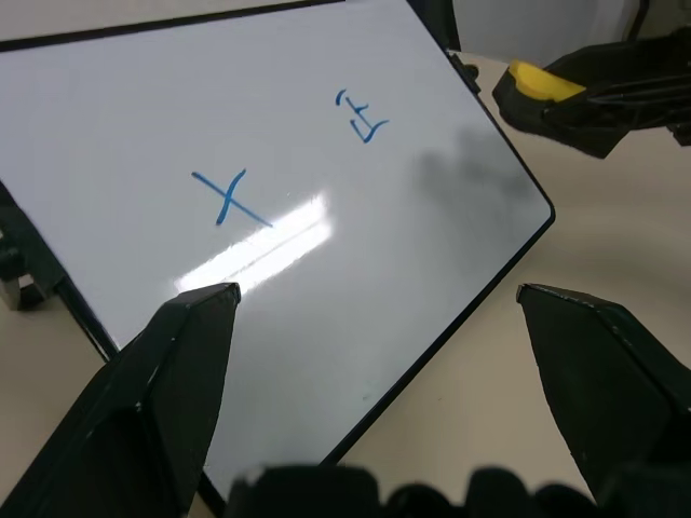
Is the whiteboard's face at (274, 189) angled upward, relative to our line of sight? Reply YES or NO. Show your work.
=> Normal (right, down, forward): (0.48, -0.35, -0.80)
Result: YES
